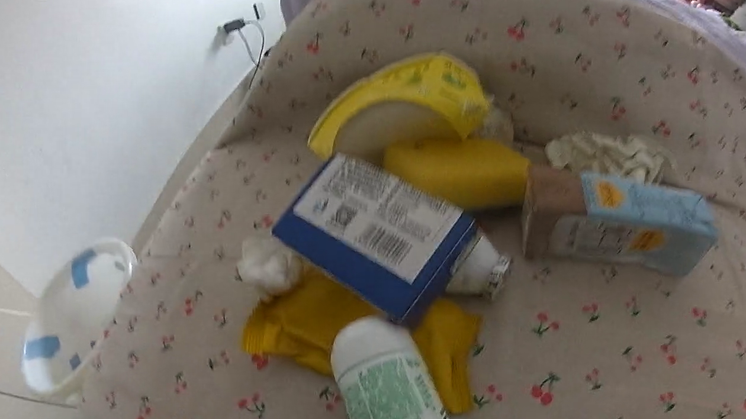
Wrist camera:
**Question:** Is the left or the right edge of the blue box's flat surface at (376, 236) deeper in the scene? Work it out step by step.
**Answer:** Normal (right, down, forward): [-0.34, -0.46, -0.82]
Result: left

